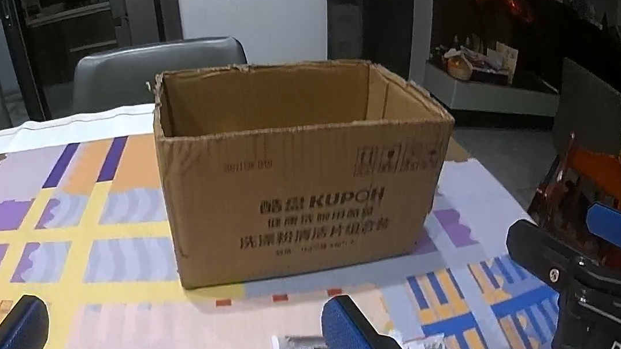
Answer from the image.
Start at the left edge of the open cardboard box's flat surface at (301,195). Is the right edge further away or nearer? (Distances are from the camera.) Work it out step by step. Normal (right, down, forward): x=0.31, y=0.57, z=-0.77
Result: Further away.
